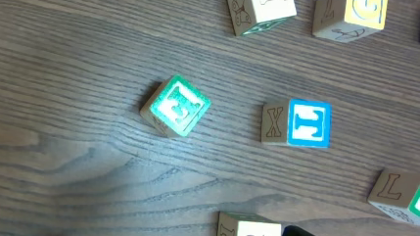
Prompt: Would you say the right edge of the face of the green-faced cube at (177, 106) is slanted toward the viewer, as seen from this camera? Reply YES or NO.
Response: NO

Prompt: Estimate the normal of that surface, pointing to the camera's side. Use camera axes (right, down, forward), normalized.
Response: x=0.40, y=-0.04, z=-0.92

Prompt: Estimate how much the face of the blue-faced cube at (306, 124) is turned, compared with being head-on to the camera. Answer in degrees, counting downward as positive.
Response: -5

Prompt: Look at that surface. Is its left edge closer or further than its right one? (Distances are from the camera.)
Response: Closer

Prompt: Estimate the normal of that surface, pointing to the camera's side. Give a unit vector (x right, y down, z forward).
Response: x=0.39, y=-0.09, z=-0.92

